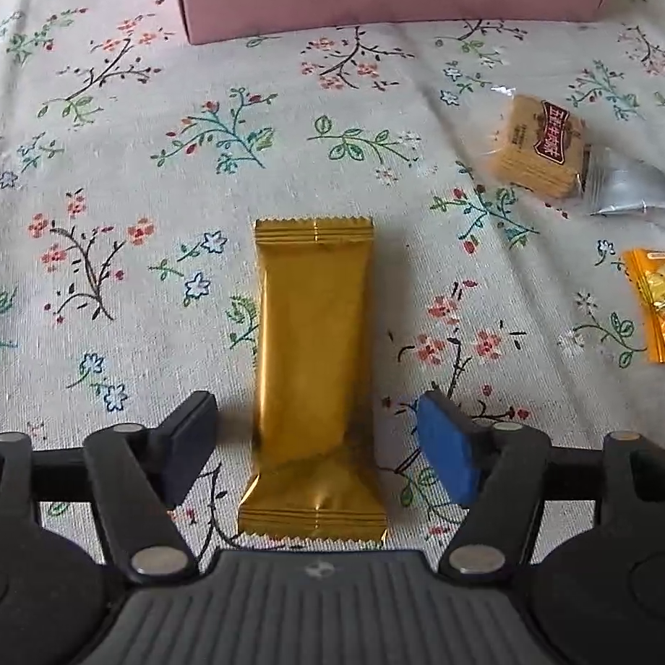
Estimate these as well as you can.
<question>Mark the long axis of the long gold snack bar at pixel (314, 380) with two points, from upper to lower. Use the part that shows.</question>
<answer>(312, 217) and (316, 542)</answer>
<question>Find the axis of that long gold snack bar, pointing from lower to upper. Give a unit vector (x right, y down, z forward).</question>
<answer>x=-0.02, y=-0.96, z=0.27</answer>
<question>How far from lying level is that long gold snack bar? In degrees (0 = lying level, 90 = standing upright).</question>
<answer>7 degrees</answer>
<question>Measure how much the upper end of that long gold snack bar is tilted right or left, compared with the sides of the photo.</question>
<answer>1 degree left</answer>
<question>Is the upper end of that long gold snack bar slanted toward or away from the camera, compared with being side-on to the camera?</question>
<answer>away from the camera</answer>
